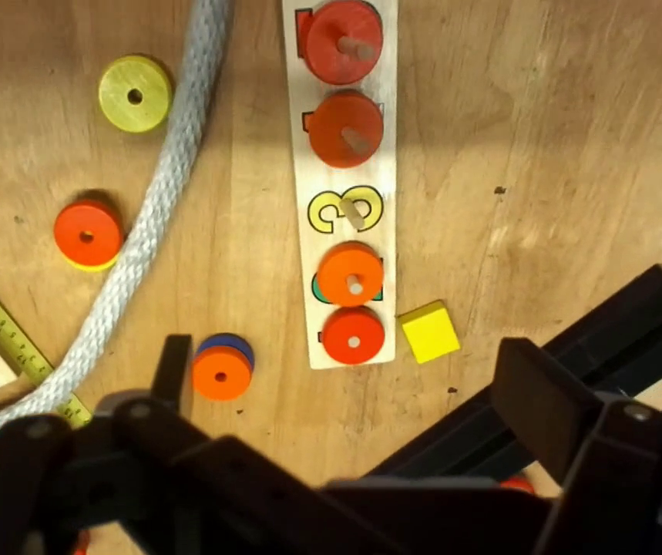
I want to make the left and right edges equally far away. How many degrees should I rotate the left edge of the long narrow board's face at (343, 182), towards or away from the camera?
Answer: turn it away from the camera by 11°
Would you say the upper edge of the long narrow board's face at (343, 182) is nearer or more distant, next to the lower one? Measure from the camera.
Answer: nearer
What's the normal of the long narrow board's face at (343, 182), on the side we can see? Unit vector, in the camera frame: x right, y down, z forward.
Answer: [0.15, 0.45, -0.88]
